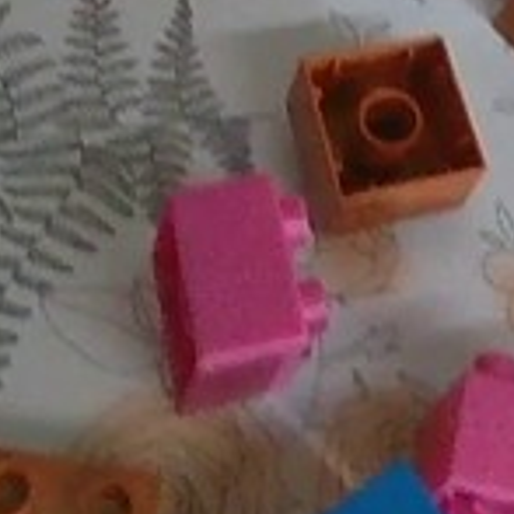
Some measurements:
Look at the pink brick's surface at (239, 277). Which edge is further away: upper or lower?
The upper edge.
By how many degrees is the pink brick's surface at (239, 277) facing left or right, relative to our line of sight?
7° right.
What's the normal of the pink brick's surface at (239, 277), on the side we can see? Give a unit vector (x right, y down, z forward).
[0.13, -0.33, -0.93]
